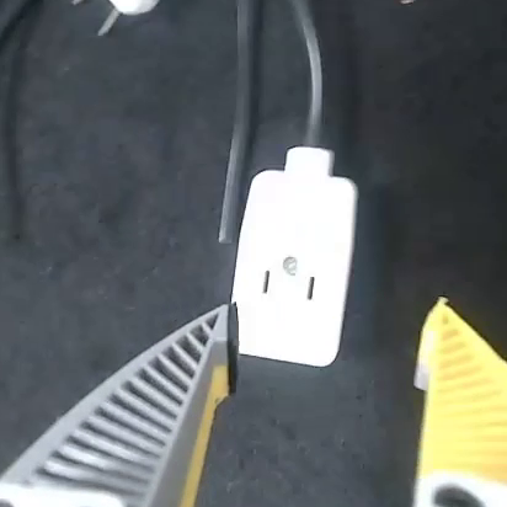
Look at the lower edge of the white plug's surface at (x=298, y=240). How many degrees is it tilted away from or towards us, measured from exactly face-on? Towards by 6 degrees
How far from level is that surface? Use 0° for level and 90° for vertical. 6 degrees
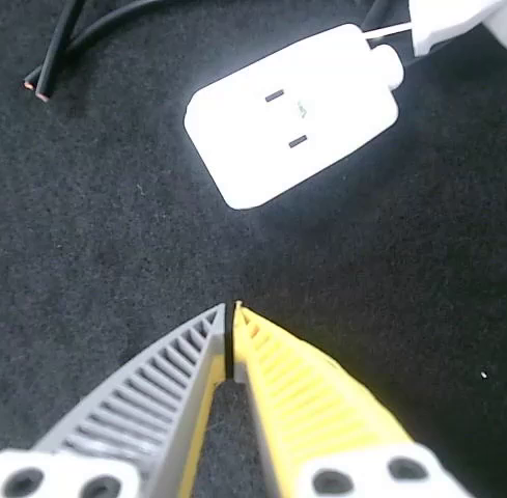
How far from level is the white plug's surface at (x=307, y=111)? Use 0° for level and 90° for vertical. 9 degrees
